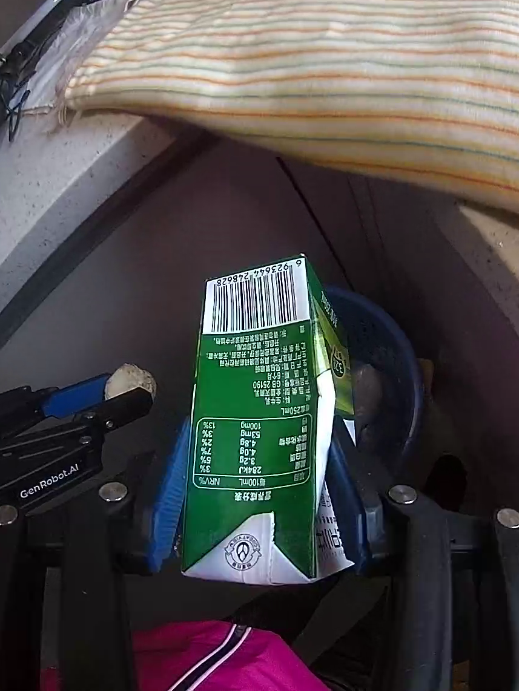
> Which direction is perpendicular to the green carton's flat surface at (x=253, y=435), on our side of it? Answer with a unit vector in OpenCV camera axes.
x=-0.33, y=-0.42, z=-0.84
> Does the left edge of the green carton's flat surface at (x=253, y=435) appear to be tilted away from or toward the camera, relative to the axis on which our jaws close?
Away
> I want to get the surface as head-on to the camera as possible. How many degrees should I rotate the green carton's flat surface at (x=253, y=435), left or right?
Turn it 21° right
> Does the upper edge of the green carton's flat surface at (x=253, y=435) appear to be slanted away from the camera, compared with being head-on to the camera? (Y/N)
Y
